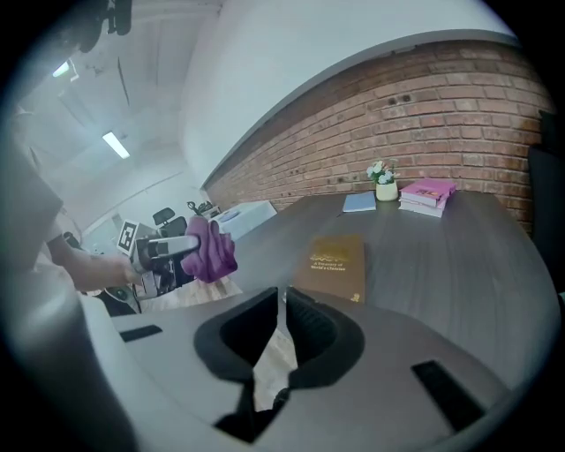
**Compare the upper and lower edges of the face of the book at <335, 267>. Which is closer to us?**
Lower.

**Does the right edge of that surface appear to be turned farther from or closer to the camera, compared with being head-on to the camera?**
Closer.

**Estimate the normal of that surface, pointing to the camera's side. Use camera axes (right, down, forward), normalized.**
(-0.33, -0.86, -0.40)

